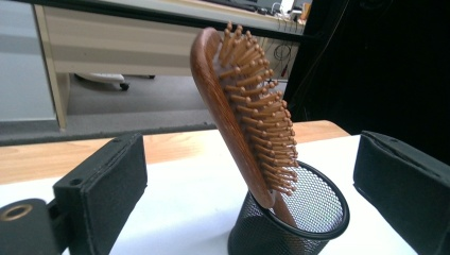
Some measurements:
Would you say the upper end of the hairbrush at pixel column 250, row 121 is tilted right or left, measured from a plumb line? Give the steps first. Ends: upper column 212, row 25; lower column 287, row 217
Axis, lower to upper (right, down, forward): [-0.37, -0.85, -0.38]
Up: [0.21, -0.84, -0.50]
Result: left
